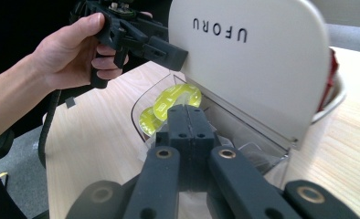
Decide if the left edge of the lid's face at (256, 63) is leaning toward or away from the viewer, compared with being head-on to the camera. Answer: away
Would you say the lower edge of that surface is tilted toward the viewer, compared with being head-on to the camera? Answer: no
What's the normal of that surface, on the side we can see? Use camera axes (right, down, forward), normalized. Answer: (-0.85, 0.34, -0.40)
